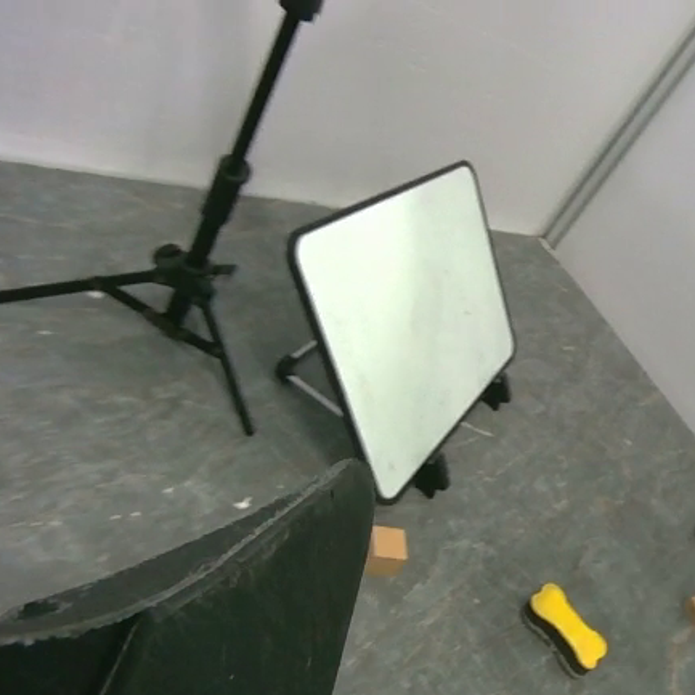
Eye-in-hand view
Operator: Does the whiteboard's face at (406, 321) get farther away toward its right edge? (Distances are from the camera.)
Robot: yes
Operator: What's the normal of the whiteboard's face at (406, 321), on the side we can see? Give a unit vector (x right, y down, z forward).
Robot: (0.80, -0.08, -0.60)
